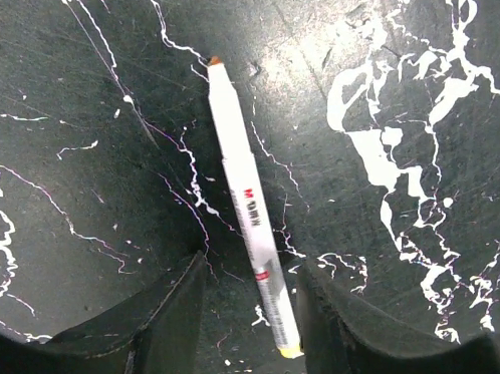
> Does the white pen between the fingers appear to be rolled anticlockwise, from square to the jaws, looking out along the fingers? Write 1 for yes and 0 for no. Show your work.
Ends: upper (210, 58); lower (291, 358)
Axis, lower to upper (right, down, forward): (-0.23, -0.86, -0.46)
Fingers: (0.01, -0.72, 0.69)
Result: 1
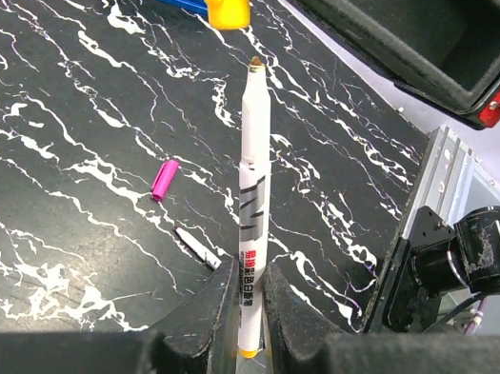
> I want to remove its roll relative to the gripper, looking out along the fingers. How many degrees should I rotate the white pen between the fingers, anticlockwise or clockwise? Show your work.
Ends: upper (259, 57); lower (248, 357)
Axis, lower to upper (right, down, forward): (0.03, -0.91, -0.41)
Fingers: (0.02, -0.70, 0.72)
Result: Turn it 2 degrees anticlockwise
